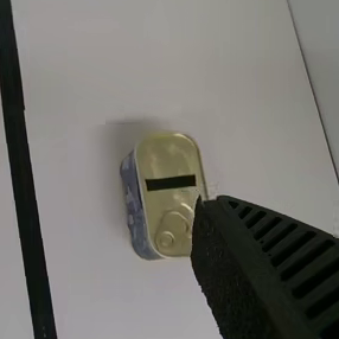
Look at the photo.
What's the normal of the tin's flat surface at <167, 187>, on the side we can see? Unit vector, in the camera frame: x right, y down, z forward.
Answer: x=0.37, y=-0.26, z=-0.89
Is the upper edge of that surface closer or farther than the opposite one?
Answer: farther
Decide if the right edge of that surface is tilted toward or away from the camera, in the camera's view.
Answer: away from the camera
